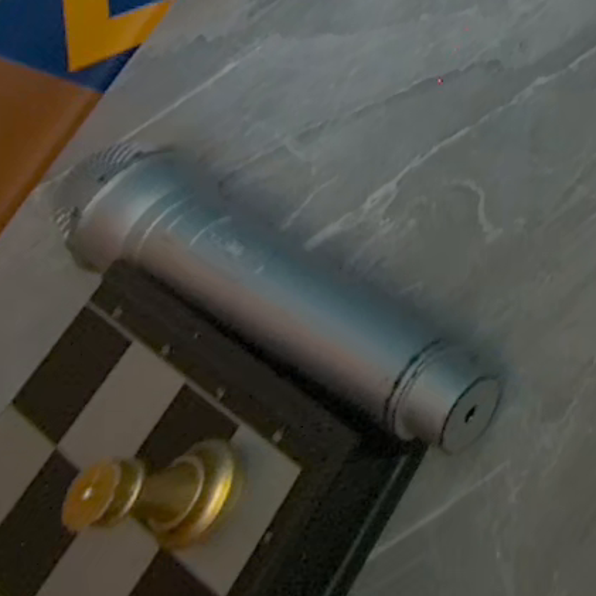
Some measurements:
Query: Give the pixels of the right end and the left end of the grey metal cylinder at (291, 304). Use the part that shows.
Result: (483, 430) and (80, 165)
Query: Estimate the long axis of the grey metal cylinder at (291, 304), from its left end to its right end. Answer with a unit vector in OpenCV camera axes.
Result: [0.61, 0.46, -0.65]
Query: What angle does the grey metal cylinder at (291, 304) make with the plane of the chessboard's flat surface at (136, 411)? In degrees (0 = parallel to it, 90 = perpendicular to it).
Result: 4°
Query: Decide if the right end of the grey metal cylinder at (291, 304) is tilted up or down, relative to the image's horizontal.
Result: Down
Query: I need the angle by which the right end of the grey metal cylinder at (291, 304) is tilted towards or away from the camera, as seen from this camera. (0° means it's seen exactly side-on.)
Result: Towards by 42°
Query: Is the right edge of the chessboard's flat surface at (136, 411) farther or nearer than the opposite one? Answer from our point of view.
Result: Nearer
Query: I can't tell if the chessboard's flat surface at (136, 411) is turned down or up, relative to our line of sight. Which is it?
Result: Up
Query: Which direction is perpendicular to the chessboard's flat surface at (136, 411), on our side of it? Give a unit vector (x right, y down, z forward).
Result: [-0.68, -0.25, -0.69]
